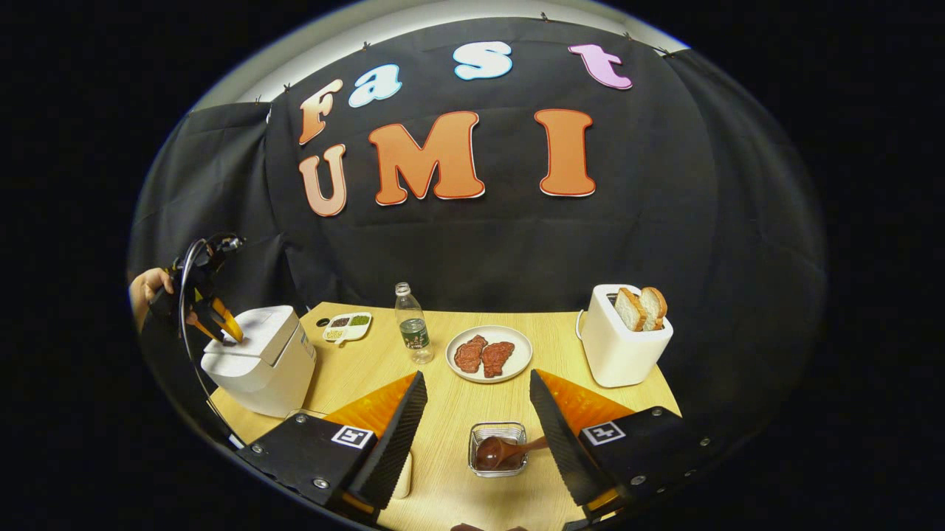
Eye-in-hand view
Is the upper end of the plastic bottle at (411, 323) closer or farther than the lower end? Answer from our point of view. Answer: closer
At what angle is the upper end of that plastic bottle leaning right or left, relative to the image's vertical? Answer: 16° left
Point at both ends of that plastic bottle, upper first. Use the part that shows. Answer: (400, 282) and (424, 363)
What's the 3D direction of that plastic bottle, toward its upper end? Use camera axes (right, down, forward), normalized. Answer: [-0.14, -0.97, -0.18]
